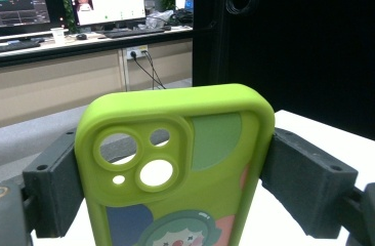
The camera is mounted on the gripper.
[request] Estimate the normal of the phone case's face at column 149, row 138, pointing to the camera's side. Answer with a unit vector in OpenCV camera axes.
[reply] (0.30, 0.40, -0.87)
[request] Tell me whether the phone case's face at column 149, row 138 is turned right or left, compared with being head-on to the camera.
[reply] Right
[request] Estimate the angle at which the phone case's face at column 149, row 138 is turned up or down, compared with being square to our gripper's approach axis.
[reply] Down by 5 deg
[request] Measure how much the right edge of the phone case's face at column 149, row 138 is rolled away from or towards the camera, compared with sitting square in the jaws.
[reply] Away by 11 deg
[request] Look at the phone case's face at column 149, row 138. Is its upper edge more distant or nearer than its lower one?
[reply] Nearer
